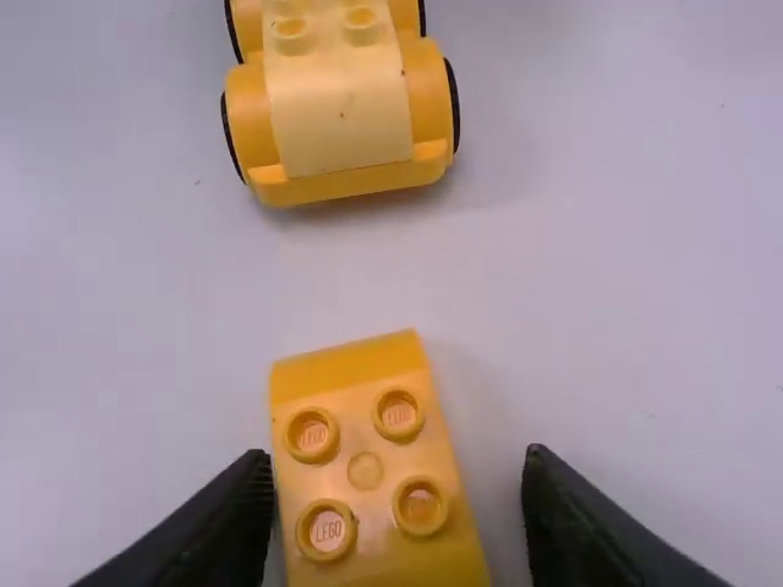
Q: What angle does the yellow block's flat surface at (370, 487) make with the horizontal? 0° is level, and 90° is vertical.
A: 2°.
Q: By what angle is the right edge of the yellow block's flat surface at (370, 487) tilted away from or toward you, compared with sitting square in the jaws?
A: 3° toward.
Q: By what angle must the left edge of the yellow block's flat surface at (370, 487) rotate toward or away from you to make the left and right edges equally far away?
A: Turn it 7° toward me.
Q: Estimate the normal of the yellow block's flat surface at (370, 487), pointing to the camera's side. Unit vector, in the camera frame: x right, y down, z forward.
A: x=-0.08, y=-0.46, z=-0.89
